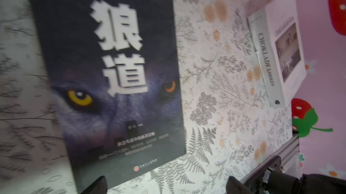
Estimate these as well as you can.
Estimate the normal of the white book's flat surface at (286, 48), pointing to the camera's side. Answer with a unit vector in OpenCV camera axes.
(0.51, -0.07, -0.86)

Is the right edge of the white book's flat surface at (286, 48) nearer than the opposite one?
nope

